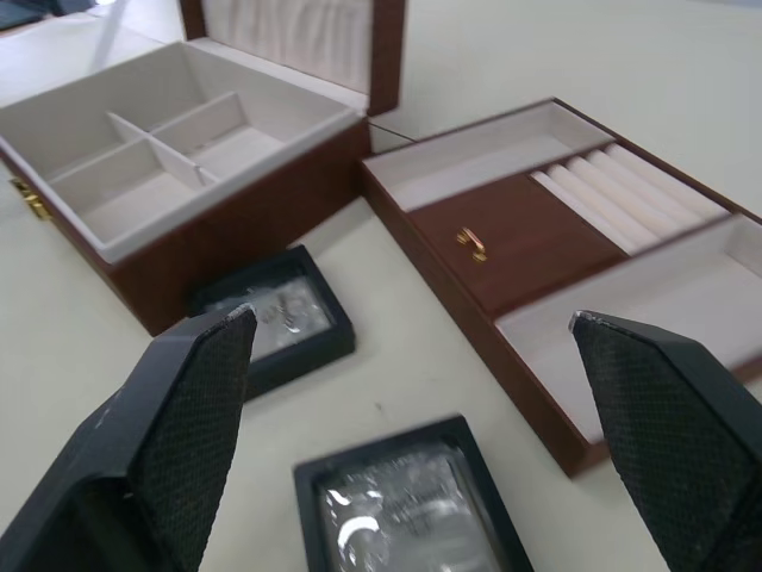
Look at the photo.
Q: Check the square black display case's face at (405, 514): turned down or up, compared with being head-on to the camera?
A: up
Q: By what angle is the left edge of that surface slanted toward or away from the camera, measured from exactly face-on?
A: away from the camera by 3°
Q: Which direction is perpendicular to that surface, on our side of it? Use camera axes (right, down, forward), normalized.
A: (-0.10, -0.66, -0.74)
